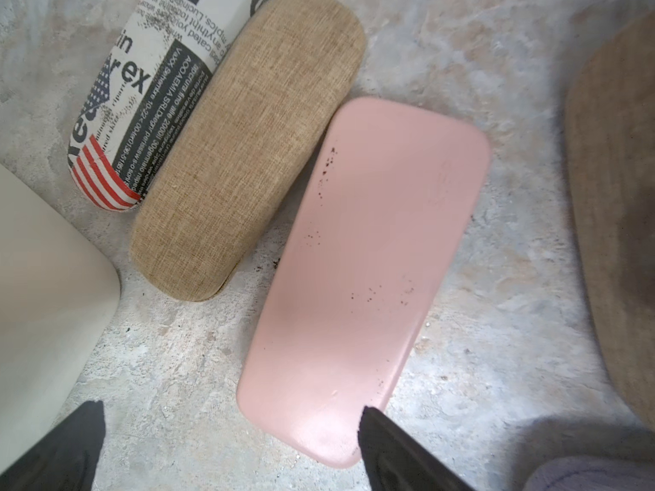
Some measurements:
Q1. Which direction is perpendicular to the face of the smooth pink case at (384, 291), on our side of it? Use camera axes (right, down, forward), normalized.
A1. (0.08, 0.10, -0.99)

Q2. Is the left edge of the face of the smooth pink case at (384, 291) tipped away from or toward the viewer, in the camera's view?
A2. toward

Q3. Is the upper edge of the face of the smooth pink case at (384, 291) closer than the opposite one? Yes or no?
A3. yes

